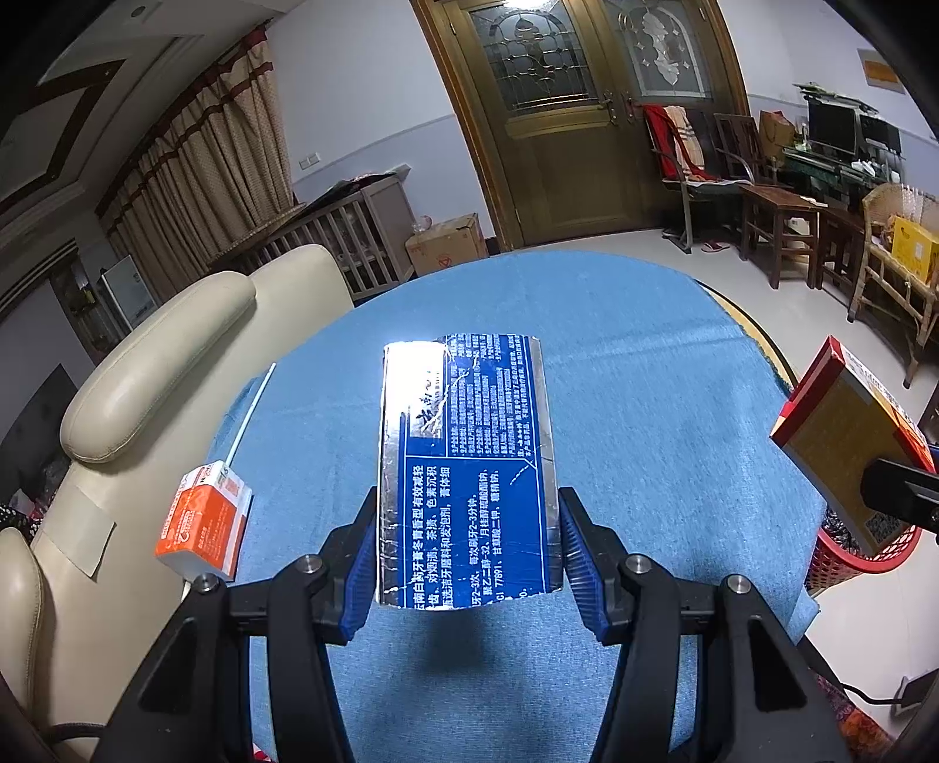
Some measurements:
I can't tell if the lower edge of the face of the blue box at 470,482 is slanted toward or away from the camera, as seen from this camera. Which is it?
Toward.
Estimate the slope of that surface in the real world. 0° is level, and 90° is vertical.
35 degrees.
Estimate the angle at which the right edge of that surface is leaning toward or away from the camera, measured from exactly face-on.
Away by 7 degrees.
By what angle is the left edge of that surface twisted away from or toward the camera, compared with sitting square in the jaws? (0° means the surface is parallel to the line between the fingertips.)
Toward by 6 degrees.
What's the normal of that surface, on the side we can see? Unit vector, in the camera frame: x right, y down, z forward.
(0.12, -0.46, -0.88)
